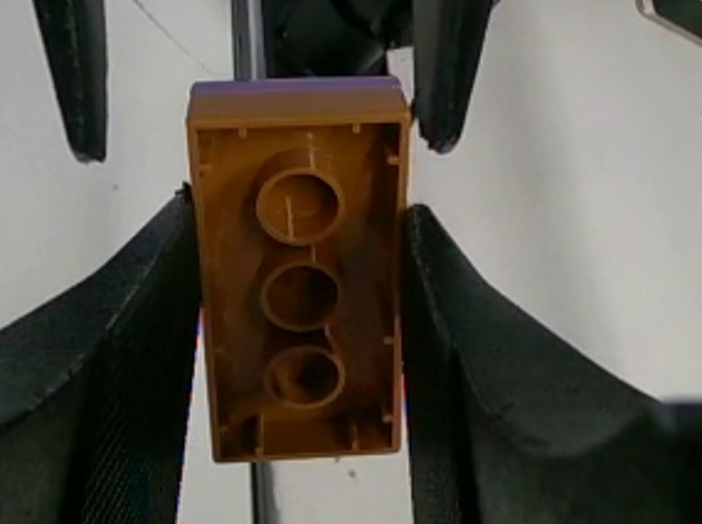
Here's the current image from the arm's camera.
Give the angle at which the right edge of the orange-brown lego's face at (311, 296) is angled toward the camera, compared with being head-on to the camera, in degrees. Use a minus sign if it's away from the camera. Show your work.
Normal (right, down, forward): [0.07, 0.52, -0.85]
Result: -2
